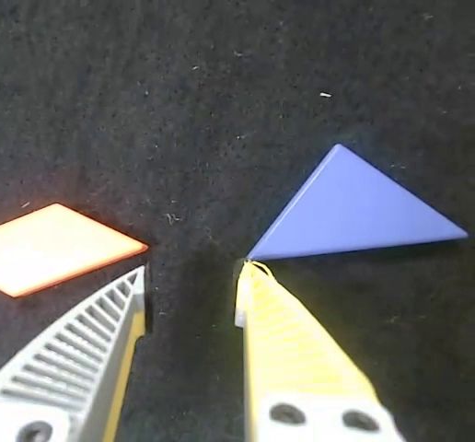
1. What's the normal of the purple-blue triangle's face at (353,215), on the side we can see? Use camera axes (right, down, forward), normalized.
[0.02, -0.08, -1.00]
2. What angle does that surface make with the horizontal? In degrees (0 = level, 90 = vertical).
2 deg
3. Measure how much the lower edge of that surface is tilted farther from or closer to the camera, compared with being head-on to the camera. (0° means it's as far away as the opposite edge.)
closer by 6 deg
